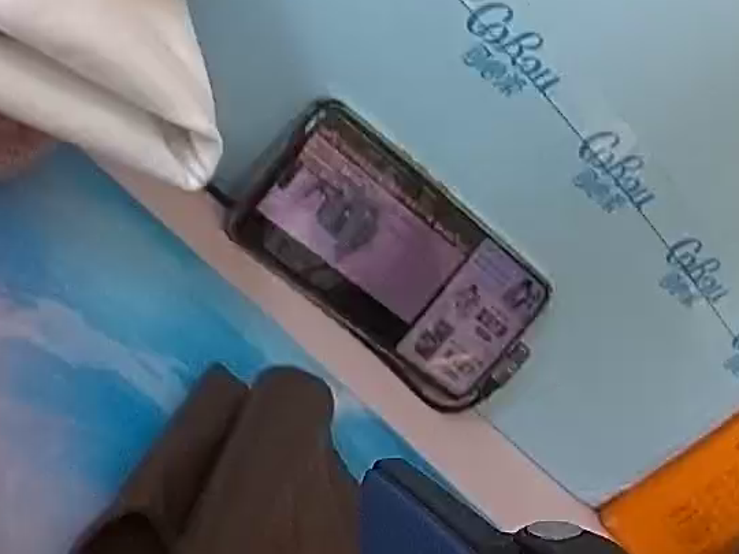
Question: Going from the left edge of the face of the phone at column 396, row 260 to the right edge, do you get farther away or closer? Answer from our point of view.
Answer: farther away

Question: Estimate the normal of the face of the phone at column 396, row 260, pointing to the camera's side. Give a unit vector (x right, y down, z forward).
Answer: (0.35, 0.39, -0.85)

